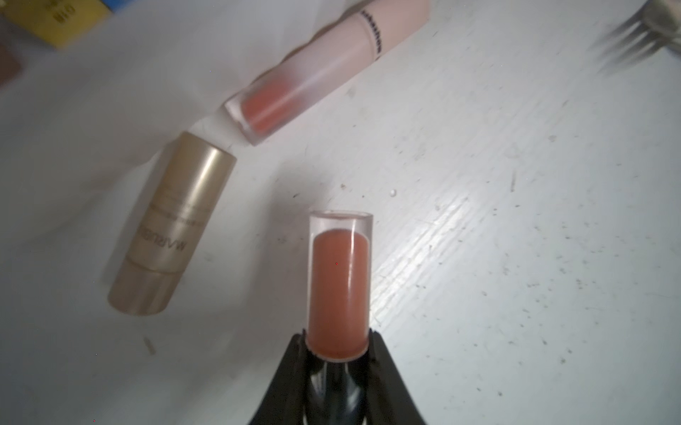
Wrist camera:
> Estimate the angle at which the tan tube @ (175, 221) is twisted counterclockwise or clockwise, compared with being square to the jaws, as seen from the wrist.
clockwise by 29 degrees
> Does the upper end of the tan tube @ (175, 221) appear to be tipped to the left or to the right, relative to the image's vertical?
to the right
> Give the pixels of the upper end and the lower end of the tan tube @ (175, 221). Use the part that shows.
(212, 145) and (130, 314)
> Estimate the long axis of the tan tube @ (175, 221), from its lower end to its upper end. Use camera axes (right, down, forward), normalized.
(0.43, -0.90, 0.05)
